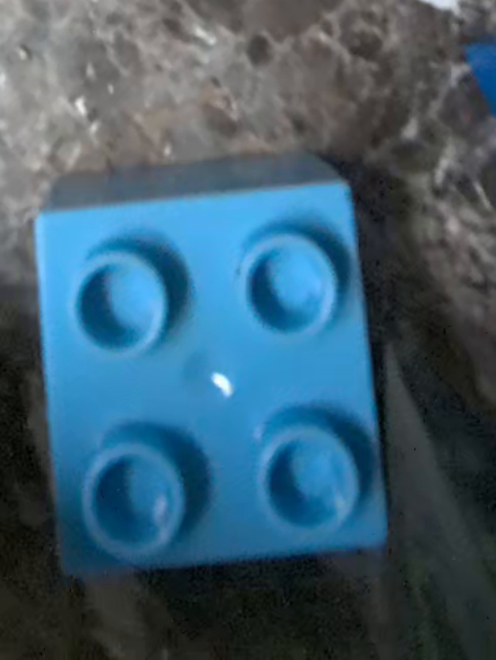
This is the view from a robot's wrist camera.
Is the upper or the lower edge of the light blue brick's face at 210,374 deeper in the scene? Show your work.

Normal (right, down, forward): x=0.10, y=0.27, z=-0.96
Result: the lower edge

